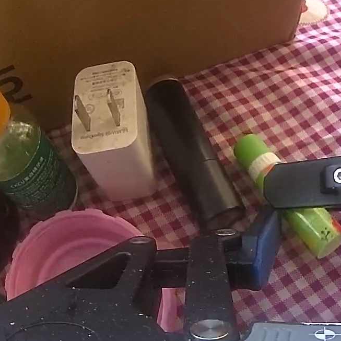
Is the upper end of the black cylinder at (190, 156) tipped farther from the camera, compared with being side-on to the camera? Yes
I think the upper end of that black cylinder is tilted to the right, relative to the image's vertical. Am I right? No
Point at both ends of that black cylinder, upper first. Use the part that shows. (157, 82) and (228, 228)
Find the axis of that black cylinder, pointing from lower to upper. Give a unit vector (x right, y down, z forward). x=-0.38, y=-0.83, z=0.42
